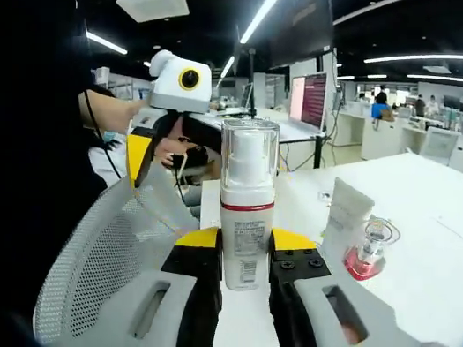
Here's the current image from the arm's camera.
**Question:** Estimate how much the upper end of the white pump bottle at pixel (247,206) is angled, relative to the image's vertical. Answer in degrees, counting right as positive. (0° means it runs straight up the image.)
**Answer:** 3

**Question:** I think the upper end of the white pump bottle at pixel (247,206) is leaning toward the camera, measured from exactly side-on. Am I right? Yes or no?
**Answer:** Yes.

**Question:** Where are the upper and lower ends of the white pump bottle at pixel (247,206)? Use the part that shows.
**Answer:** (252,119) and (242,291)

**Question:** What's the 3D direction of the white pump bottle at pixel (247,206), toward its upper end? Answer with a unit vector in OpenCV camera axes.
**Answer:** x=0.03, y=-0.96, z=-0.28

